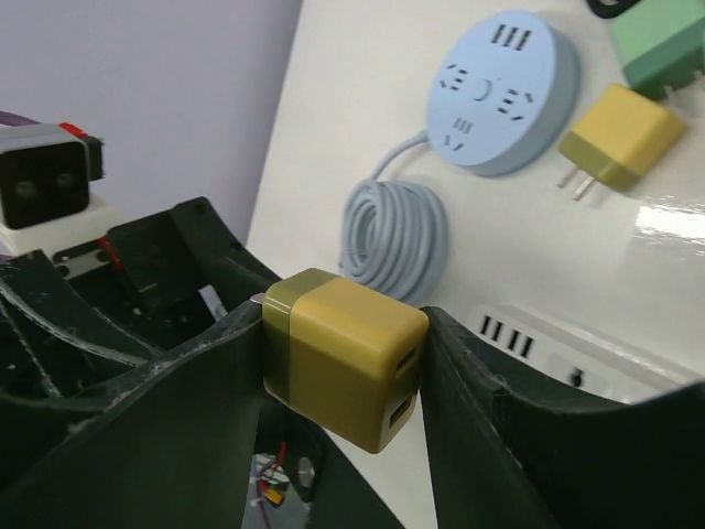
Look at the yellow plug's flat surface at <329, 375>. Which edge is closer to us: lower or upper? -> upper
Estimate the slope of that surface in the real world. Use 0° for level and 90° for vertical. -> 32°
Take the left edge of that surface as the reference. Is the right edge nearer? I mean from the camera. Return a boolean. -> true
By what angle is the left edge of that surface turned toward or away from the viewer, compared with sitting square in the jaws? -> 31° away
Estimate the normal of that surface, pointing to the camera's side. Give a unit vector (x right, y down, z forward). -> x=-0.51, y=0.29, z=-0.81
